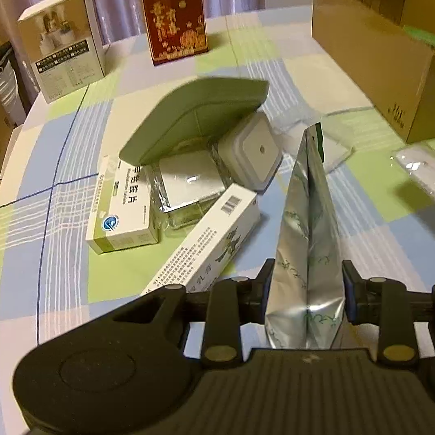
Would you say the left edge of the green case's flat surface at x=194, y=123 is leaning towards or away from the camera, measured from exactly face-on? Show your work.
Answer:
Normal (right, down, forward): x=0.45, y=0.88, z=-0.14
Result: Towards.
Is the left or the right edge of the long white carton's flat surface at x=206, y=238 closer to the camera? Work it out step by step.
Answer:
Normal (right, down, forward): x=-0.20, y=-0.59, z=-0.78
Result: Right.
